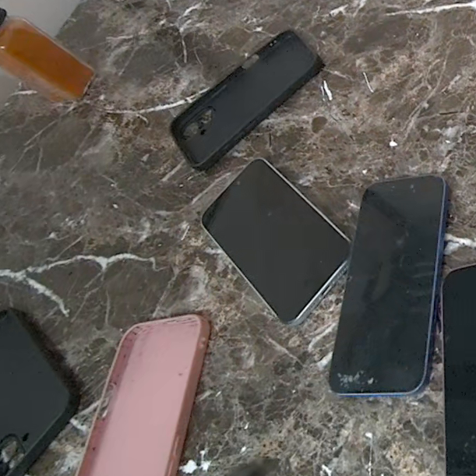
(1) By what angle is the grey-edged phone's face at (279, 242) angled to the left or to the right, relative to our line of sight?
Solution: 40° to the left
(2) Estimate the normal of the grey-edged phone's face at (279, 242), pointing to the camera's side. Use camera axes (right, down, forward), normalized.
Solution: [-0.64, -0.40, -0.66]
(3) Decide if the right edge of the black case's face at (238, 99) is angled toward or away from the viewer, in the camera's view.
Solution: toward the viewer
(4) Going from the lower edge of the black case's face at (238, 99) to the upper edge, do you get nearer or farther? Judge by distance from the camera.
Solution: farther
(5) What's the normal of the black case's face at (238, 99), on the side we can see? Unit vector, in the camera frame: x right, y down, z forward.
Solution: [-0.64, -0.40, -0.65]
